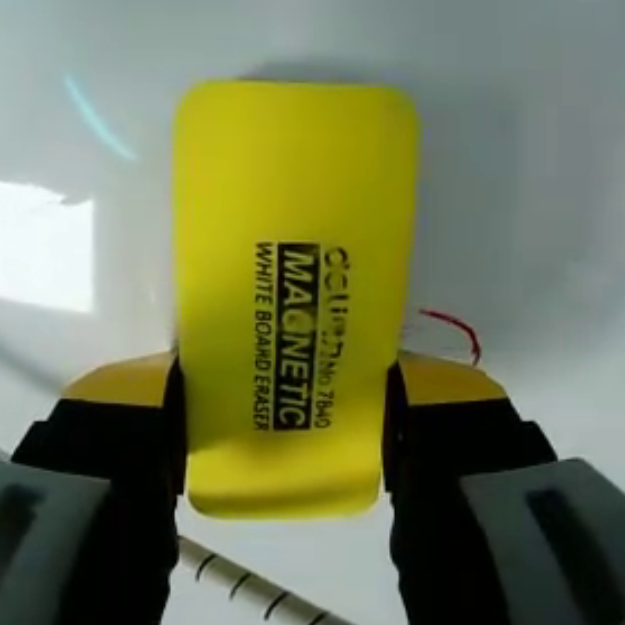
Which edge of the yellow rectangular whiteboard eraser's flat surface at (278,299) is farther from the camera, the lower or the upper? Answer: lower
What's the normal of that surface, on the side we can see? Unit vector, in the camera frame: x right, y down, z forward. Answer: x=0.11, y=0.30, z=-0.95
